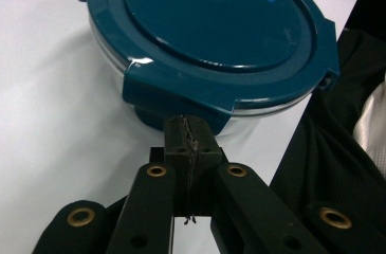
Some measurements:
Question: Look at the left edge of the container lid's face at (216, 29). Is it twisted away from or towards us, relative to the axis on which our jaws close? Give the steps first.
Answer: Normal (right, down, forward): x=0.27, y=-0.43, z=-0.86
Line between the fingertips: x=0.99, y=0.00, z=0.13
Result: towards

